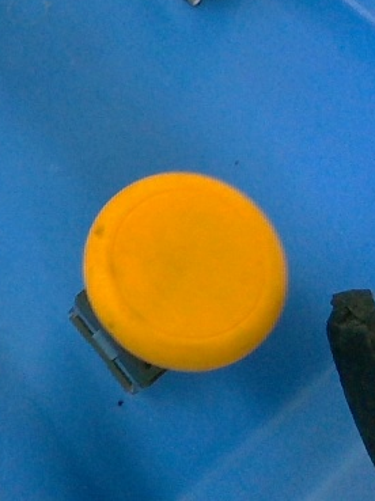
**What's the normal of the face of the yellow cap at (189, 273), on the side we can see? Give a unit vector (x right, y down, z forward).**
[0.20, -0.30, -0.93]

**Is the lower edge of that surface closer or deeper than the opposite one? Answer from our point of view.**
Closer.

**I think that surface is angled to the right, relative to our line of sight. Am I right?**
Yes.

